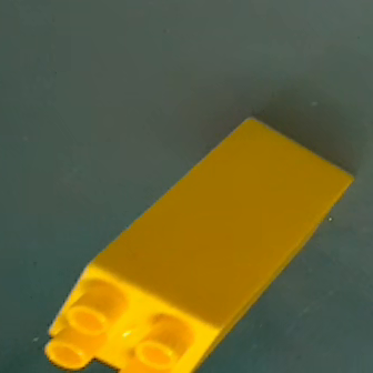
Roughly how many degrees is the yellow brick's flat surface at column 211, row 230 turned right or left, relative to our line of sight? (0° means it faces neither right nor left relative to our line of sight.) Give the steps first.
Normal (right, down, forward): (0.16, -0.38, -0.91)
Result: Right by 10 degrees

